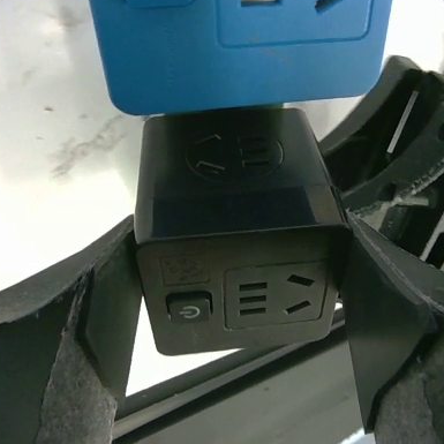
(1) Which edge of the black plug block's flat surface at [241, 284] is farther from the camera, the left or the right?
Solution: Right.
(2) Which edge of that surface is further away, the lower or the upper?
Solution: Lower.
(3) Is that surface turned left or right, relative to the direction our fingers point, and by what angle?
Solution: 8 degrees right.
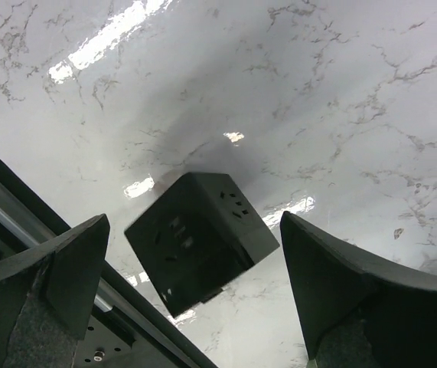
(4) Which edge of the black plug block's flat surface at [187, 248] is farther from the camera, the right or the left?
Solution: Left.
